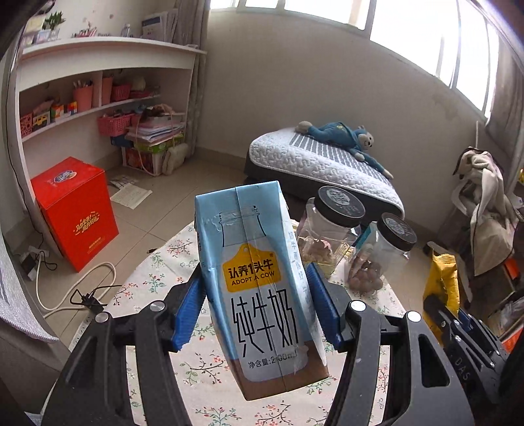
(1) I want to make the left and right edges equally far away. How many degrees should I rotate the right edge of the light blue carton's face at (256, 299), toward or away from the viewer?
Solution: turn it 2° toward the viewer
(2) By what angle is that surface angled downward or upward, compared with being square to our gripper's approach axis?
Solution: 36° upward
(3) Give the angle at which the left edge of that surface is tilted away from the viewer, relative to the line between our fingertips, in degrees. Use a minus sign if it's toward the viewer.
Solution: -2
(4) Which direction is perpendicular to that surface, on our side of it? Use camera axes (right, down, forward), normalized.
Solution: x=0.06, y=-0.37, z=-0.93
